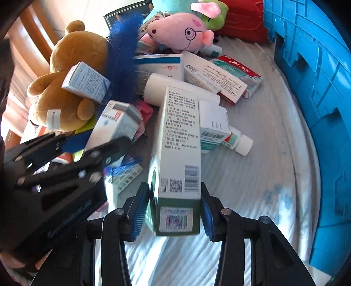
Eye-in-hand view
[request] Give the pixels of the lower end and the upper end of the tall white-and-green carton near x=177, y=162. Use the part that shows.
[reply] x=173, y=237 and x=180, y=86
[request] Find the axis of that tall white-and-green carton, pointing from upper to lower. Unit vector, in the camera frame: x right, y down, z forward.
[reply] x=-0.04, y=0.89, z=-0.45
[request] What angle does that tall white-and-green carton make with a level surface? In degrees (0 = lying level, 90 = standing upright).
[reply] 2°
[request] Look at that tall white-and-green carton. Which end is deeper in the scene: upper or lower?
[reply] upper
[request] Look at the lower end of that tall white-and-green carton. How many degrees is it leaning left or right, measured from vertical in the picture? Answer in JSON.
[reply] {"direction": "left", "degrees": 2}
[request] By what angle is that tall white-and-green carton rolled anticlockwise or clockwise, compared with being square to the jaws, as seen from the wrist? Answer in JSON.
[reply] {"direction": "clockwise", "degrees": 4}
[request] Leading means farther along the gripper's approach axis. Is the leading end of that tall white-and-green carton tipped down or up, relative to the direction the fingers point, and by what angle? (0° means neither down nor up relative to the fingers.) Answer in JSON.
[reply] {"direction": "up", "degrees": 51}
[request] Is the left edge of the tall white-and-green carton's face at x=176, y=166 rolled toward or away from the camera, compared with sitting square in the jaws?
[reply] toward
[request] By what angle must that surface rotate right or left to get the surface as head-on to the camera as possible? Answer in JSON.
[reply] {"turn": "left", "degrees": 16}
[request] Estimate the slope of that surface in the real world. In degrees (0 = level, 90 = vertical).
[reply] 23°
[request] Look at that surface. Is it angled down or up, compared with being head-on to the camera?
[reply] up
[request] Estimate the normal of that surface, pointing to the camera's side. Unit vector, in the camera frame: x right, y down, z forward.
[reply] x=0.25, y=-0.42, z=-0.87
